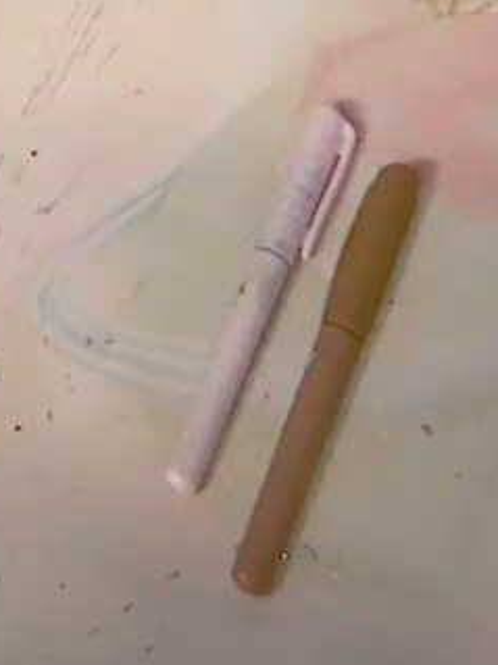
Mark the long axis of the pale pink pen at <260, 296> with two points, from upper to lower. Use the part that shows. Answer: <340, 108> and <177, 489>
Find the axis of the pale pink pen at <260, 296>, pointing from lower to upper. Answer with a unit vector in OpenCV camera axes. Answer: (0.42, -0.85, 0.31)
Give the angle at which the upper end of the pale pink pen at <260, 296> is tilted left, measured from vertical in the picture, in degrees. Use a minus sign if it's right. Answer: -23
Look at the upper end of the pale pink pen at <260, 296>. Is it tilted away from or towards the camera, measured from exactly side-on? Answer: away
